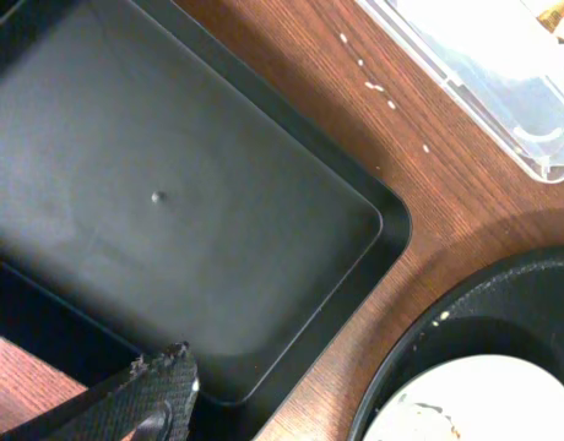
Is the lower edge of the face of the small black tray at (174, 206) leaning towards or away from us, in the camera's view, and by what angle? 0°
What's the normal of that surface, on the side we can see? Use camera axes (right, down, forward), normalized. [-0.04, 0.03, -1.00]
